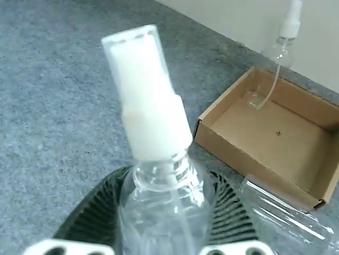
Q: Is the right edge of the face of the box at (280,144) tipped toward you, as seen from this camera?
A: No.
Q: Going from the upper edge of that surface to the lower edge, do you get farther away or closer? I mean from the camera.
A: Closer.
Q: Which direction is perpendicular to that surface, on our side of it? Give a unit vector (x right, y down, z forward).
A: [0.08, -0.63, -0.77]
